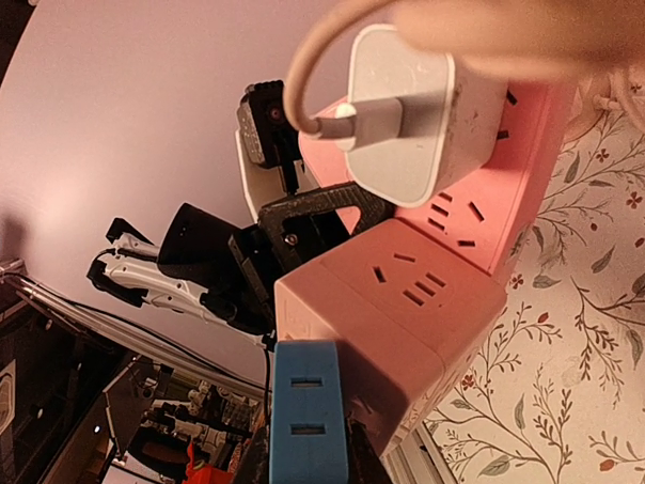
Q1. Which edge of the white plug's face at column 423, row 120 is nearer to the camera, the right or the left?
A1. Right

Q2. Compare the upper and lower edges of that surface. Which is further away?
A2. Lower

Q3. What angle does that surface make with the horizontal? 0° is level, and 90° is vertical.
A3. 58°

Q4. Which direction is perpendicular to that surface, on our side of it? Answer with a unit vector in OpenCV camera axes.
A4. x=-0.64, y=0.41, z=-0.65

